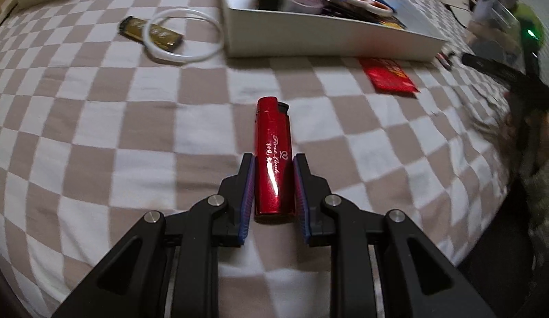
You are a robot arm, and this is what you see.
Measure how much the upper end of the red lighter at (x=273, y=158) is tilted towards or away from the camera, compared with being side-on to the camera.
Away by 27°
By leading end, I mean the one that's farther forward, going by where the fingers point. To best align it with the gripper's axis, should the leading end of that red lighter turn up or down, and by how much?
Turn it down by 36°
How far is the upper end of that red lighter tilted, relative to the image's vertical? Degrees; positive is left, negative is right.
2
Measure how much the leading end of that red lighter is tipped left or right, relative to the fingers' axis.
Left by 2°
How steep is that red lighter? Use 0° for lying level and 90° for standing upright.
1°
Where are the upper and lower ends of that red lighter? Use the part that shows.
(x=270, y=96) and (x=275, y=220)
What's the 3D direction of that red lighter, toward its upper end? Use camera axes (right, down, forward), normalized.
x=-0.04, y=-0.91, z=0.41
